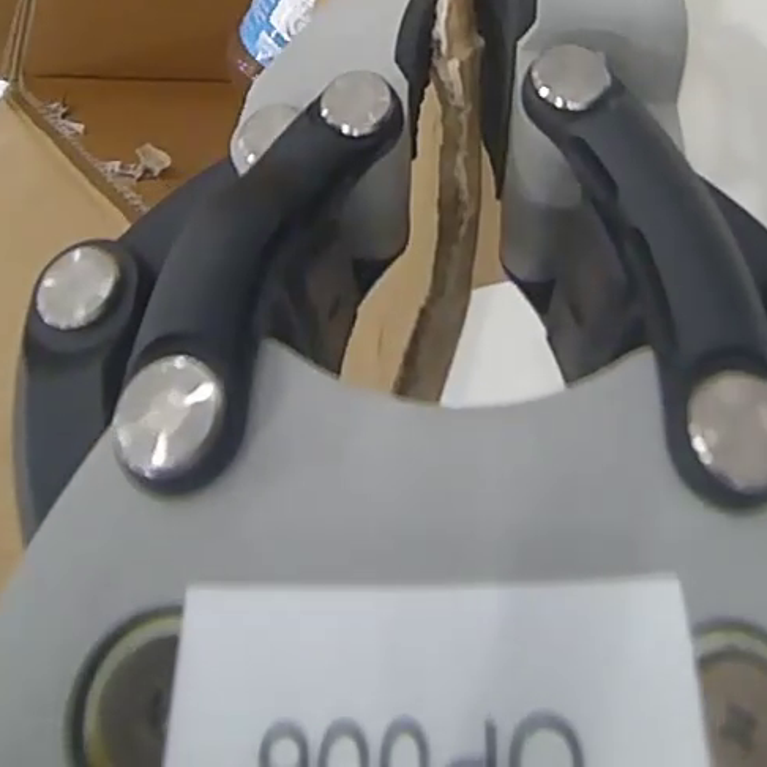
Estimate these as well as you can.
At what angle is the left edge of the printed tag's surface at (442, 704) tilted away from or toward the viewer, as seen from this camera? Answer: 2 degrees away from the viewer.
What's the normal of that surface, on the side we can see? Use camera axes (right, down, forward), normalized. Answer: [-0.09, -0.40, -0.91]
